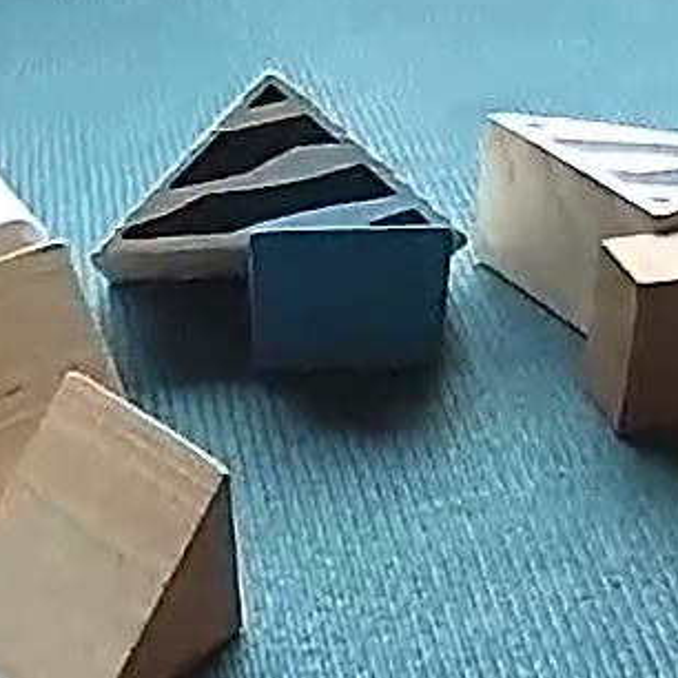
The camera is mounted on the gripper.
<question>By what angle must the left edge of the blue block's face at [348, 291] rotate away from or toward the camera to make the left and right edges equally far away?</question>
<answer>Turn it 6 degrees away from the camera</answer>
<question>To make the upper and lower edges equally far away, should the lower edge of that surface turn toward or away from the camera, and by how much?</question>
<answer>Turn it 31 degrees toward the camera</answer>
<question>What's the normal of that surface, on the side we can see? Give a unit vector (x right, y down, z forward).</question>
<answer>(0.09, 0.54, -0.84)</answer>
